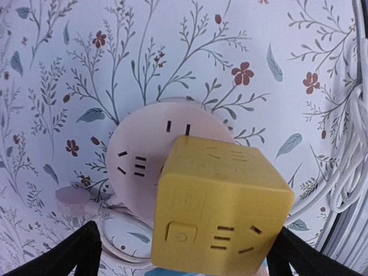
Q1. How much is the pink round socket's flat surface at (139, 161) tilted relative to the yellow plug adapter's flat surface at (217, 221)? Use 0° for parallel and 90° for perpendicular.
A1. 0°

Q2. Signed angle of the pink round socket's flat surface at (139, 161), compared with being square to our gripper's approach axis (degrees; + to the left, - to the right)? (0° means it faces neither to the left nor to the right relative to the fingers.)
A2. 6

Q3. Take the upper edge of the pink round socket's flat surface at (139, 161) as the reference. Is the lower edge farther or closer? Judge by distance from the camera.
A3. Farther

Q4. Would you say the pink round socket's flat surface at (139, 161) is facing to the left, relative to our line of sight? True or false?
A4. True

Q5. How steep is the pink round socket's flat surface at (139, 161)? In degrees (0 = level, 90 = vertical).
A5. 2°

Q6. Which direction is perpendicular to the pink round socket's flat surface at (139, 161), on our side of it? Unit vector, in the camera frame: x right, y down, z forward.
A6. [-0.09, 0.24, -0.97]

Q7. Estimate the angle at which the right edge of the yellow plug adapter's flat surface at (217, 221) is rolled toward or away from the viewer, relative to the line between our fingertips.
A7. 6° toward

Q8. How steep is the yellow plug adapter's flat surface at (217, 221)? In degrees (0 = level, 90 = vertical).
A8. 2°

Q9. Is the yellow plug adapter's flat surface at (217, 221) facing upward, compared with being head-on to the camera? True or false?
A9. False

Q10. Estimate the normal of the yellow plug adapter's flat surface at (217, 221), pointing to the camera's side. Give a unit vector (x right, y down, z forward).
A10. [-0.10, 0.24, -0.97]

